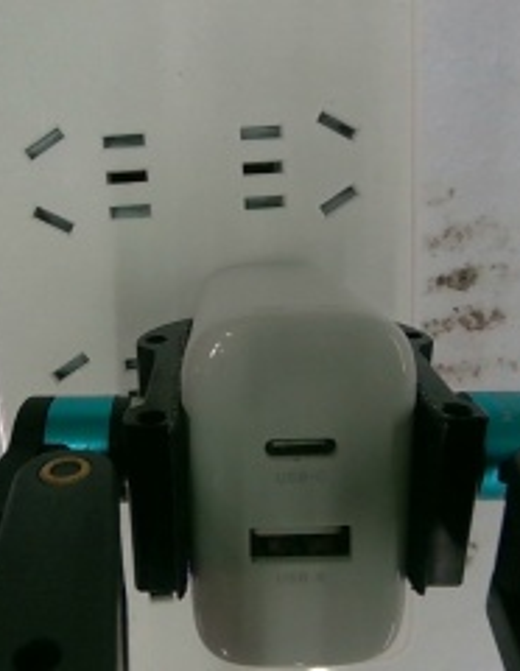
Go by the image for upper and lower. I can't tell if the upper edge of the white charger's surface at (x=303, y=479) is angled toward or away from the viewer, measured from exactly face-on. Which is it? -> Toward.
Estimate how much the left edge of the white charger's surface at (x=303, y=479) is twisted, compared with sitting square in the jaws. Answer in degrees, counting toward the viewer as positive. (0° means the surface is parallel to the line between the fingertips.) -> 2
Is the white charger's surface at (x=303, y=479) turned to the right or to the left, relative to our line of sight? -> Right.
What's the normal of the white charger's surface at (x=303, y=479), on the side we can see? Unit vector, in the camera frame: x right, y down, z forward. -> [0.11, 0.18, -0.98]
